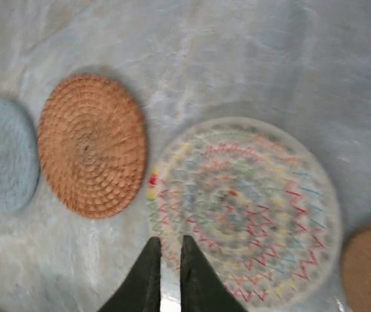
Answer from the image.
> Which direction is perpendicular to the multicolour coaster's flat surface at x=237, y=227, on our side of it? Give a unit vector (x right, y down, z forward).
[-0.41, -0.04, -0.91]
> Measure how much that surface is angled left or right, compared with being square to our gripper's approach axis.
31° left
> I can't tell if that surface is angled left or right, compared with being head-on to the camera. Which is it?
left
